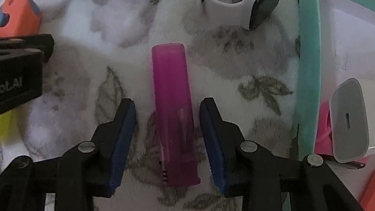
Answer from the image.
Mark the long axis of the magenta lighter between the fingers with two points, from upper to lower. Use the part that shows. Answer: 168,43 and 180,186
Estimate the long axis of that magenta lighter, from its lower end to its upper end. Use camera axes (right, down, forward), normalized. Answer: x=-0.10, y=-0.99, z=0.11
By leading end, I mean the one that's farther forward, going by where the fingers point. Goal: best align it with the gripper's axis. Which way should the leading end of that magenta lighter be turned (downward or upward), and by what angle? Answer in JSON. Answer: {"turn": "down", "degrees": 53}
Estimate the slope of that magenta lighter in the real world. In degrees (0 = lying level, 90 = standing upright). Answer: 1°
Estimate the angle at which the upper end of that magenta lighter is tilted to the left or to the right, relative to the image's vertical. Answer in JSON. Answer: {"direction": "left", "degrees": 5}
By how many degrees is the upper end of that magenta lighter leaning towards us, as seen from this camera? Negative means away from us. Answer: -4
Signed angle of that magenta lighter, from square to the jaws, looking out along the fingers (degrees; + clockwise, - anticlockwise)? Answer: -6
